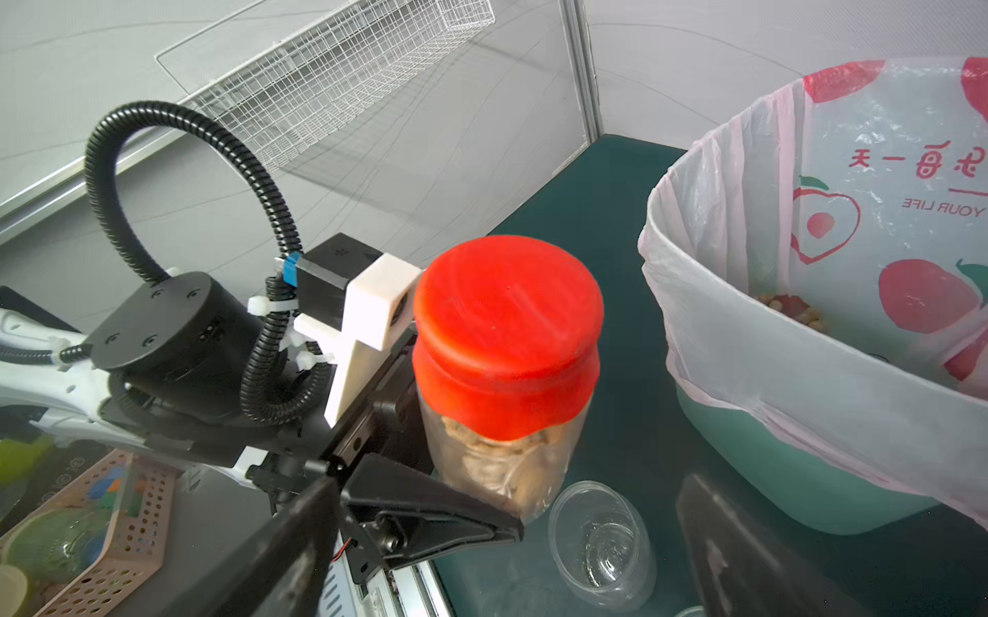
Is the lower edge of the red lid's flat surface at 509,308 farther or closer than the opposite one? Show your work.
Normal (right, down, forward): [-0.02, -0.67, -0.75]
Result: Closer
